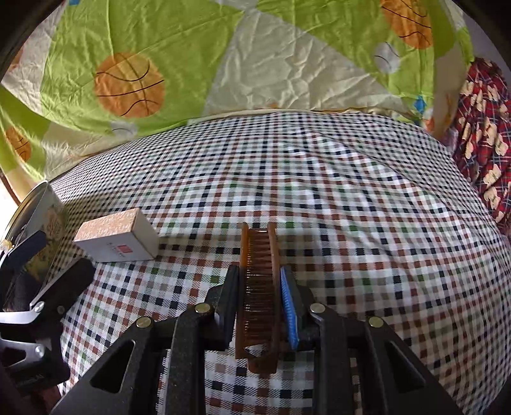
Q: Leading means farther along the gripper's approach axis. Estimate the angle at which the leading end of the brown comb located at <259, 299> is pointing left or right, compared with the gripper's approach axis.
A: right by 2°
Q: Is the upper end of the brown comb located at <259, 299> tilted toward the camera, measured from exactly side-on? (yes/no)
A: no
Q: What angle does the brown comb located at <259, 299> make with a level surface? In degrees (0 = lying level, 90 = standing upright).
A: 1°
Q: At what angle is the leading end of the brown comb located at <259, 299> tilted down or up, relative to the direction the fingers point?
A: up by 36°
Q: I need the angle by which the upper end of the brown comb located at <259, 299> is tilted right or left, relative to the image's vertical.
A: right by 1°
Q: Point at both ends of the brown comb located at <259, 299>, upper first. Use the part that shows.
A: <261, 222> and <257, 375>
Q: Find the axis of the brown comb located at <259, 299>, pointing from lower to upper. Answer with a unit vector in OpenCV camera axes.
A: x=0.03, y=-0.74, z=0.67
